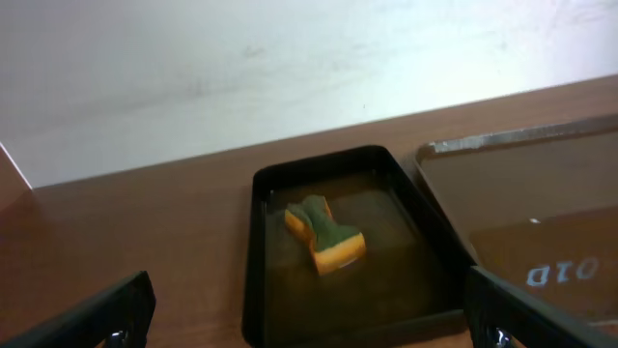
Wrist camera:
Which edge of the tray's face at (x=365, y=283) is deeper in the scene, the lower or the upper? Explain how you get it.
Normal (right, down, forward): [-0.18, -0.84, -0.51]
Result: the upper edge

